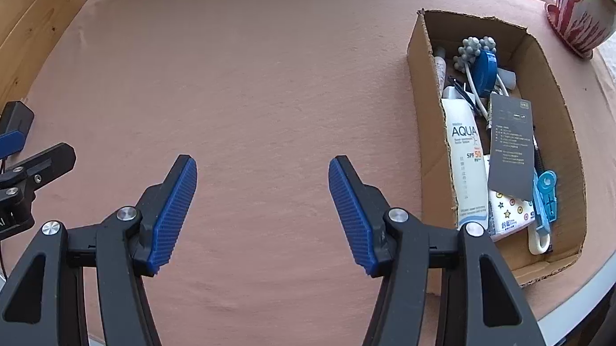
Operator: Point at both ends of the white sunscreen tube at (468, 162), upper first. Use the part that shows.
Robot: (454, 94) and (474, 232)
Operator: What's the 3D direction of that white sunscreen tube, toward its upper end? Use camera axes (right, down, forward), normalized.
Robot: x=0.02, y=-0.98, z=0.22
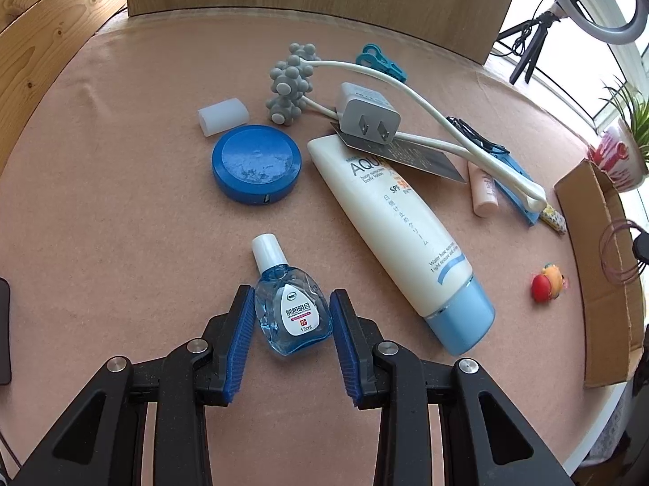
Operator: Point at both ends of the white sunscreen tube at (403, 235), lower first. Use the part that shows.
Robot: (476, 343) and (318, 133)
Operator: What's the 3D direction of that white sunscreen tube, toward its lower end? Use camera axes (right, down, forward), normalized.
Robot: x=0.56, y=0.80, z=-0.22
